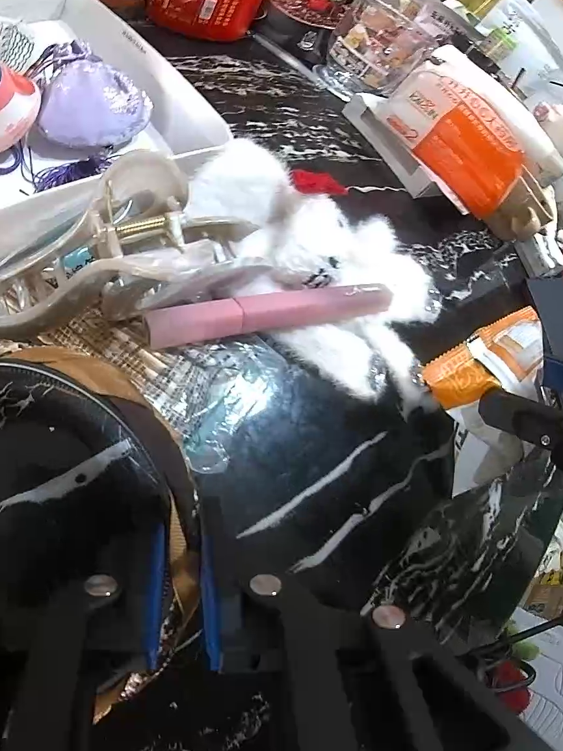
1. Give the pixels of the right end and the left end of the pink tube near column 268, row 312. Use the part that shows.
column 391, row 297 and column 146, row 333
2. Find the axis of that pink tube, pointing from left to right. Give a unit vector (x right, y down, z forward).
x=0.84, y=-0.20, z=0.50
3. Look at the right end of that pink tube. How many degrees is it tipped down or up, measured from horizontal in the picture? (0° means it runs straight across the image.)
8 deg up.
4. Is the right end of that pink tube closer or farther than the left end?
Farther.
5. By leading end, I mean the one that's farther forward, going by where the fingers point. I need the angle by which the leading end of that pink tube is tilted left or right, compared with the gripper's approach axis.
72 deg right.
